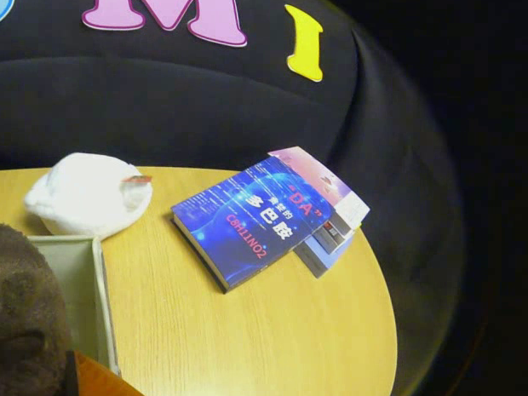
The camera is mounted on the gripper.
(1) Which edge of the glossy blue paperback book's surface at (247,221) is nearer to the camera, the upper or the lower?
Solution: Lower.
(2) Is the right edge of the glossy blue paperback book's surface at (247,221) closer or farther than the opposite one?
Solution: Farther.
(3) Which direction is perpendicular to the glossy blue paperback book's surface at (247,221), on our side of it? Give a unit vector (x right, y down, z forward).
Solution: [0.24, -0.65, -0.72]
